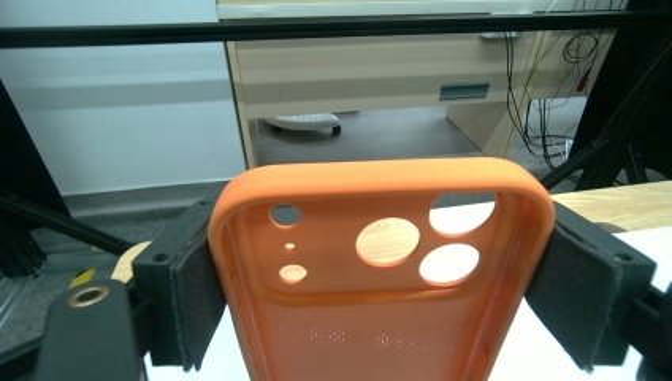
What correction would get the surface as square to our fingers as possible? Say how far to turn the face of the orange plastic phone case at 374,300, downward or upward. Turn it 10° up.
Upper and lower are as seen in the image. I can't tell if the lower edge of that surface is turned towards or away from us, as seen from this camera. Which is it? Away.
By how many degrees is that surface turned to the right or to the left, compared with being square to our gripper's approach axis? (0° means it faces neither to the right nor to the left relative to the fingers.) 2° right.
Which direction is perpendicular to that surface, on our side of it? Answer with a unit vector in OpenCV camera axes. [0.04, 0.47, -0.88]
